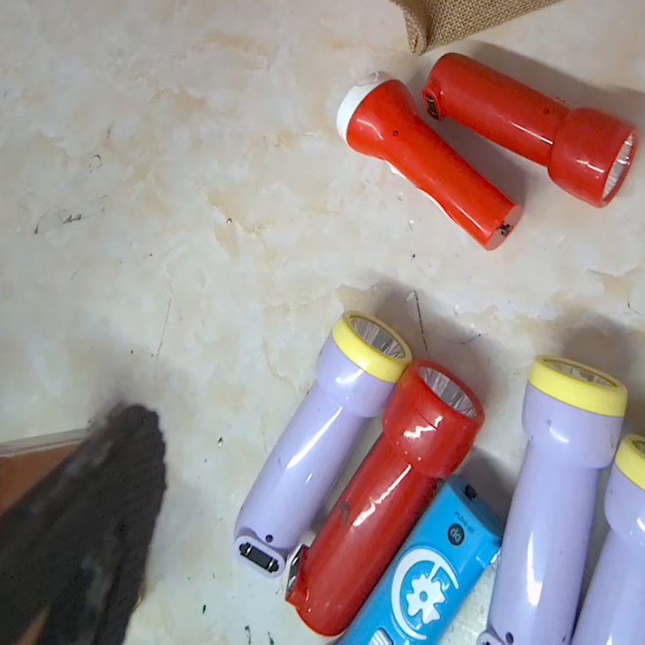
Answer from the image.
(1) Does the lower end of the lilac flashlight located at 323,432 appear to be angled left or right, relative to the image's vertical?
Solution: Left.
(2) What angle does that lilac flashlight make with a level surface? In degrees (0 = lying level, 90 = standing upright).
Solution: 6°.
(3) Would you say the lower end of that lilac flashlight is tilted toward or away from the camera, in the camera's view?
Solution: Away.
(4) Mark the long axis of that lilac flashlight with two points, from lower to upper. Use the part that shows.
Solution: 247,563 and 385,324
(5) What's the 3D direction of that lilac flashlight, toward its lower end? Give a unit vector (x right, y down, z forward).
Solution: x=-0.48, y=0.79, z=0.38
